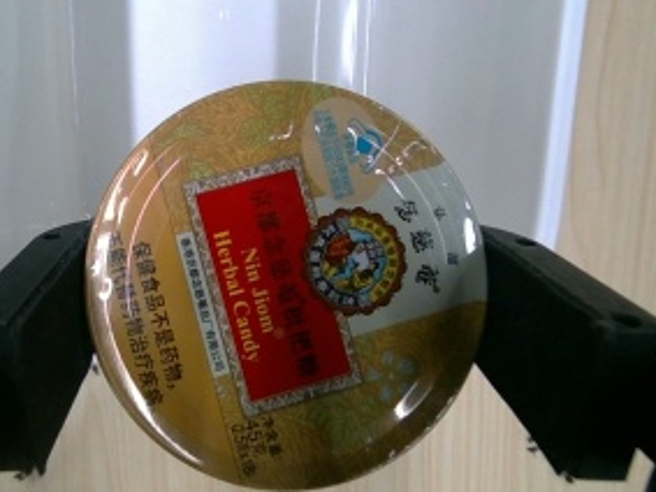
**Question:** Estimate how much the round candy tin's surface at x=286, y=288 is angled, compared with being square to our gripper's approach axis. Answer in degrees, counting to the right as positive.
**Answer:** 3

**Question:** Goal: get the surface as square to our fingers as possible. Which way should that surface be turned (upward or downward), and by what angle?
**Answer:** turn it 21 deg downward

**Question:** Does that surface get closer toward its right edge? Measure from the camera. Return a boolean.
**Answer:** false

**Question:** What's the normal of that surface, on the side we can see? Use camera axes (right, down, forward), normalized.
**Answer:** (0.25, 0.01, -0.97)

